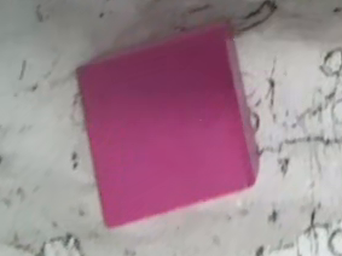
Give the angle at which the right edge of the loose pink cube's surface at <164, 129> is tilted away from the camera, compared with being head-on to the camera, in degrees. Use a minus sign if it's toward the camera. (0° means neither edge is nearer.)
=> -11
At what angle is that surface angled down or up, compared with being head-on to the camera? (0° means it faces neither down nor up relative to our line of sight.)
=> Down by 14 degrees.
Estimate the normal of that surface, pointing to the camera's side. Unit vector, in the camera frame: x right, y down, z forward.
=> [-0.18, 0.23, -0.96]
